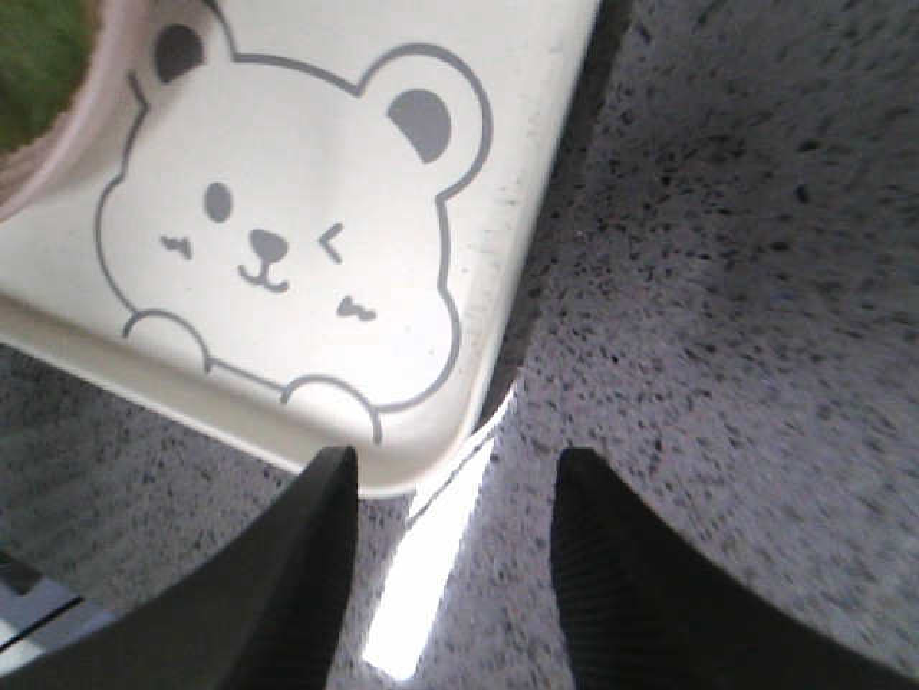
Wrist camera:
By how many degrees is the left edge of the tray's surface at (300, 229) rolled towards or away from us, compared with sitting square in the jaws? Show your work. Normal (right, down, forward): [-0.34, 0.23, -0.91]
Line between the fingertips: [1.00, 0.02, 0.02]
Result: 21 degrees away
